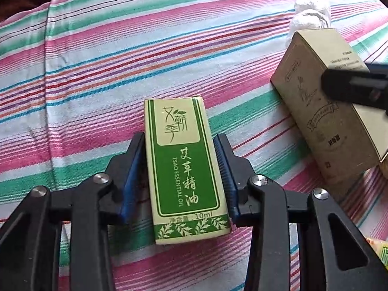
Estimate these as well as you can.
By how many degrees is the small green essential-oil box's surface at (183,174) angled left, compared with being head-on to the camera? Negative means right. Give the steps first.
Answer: Normal (right, down, forward): x=0.09, y=-0.37, z=-0.93
Result: -3
